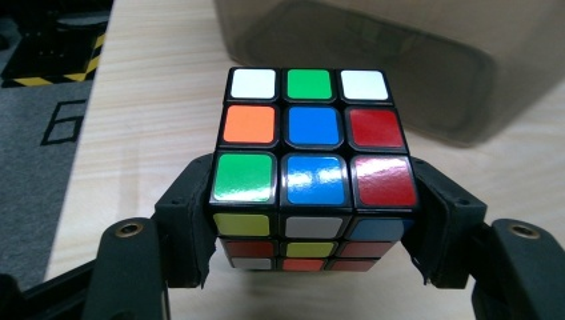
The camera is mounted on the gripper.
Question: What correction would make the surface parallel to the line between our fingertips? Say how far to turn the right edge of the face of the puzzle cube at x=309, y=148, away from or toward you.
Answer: 0°

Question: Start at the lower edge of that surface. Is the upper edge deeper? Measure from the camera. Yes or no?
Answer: yes

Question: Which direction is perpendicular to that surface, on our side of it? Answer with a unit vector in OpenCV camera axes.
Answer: (0.01, -0.50, -0.86)

